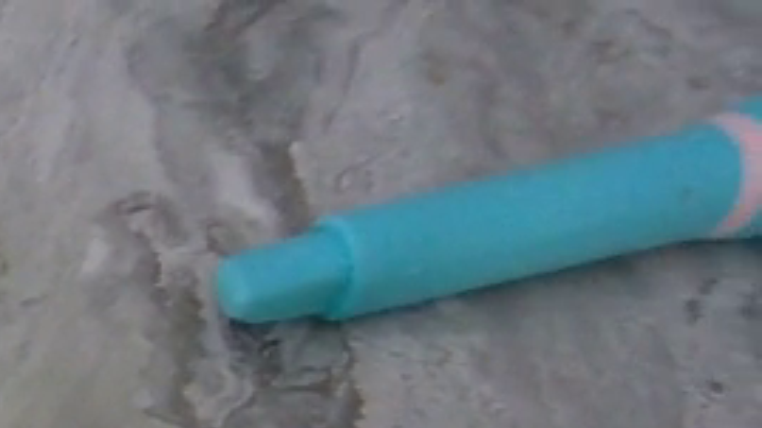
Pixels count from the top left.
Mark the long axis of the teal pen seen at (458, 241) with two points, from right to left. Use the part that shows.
(760, 167) and (219, 298)

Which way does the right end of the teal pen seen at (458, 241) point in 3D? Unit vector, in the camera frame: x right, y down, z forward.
[0.82, -0.13, 0.55]

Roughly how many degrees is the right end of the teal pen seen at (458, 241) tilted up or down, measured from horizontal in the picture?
14° up.

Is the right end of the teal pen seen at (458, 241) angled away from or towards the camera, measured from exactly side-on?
Away from the camera.

